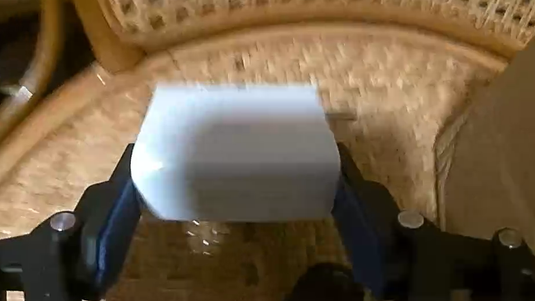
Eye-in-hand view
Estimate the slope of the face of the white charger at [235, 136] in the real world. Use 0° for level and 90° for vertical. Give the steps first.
Normal (right, down, forward): (0.09, -0.61, -0.79)
Up: (0.11, -0.40, -0.91)
Result: 14°

